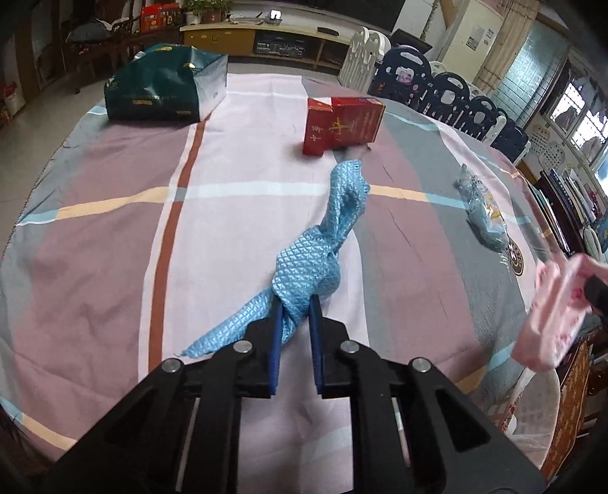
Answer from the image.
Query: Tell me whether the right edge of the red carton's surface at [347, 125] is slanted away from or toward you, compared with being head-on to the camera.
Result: away
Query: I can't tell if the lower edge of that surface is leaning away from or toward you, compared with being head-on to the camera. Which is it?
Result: away
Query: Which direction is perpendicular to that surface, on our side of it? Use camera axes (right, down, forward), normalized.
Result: [0.51, 0.74, -0.44]
